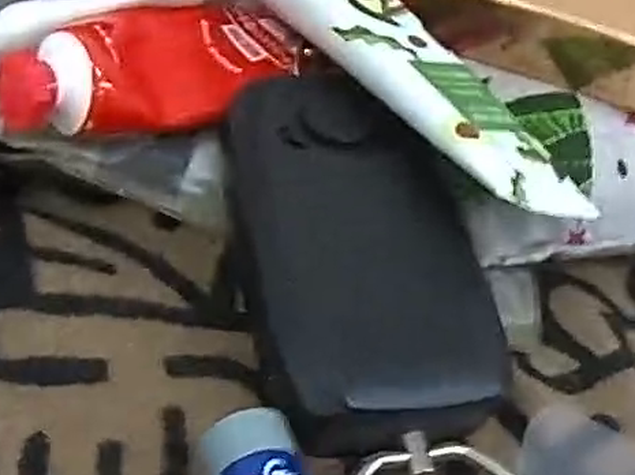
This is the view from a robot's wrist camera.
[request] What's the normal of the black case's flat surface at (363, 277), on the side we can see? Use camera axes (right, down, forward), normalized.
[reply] (0.21, -0.55, -0.81)
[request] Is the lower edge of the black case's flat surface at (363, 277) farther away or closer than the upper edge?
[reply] Closer
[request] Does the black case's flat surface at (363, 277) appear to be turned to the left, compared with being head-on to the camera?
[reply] No
